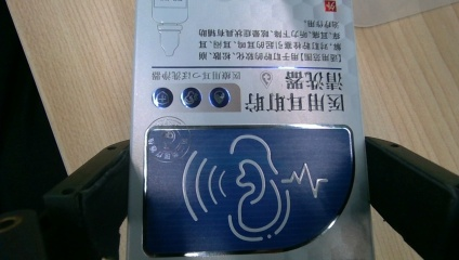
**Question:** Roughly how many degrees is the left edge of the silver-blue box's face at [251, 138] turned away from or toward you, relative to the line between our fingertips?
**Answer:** toward by 4°

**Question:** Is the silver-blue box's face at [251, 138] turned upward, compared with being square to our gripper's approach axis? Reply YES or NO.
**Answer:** YES

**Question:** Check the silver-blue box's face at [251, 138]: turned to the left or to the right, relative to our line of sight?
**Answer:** right

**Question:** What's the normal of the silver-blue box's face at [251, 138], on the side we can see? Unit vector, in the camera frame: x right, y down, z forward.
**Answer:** [0.08, -0.13, -0.99]

